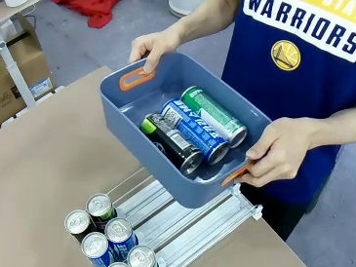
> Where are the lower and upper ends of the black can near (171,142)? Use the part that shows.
(197,168) and (146,116)
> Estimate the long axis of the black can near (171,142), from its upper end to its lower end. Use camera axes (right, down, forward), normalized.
[0.61, 0.62, -0.48]
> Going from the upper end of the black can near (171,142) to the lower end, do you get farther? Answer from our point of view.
No.
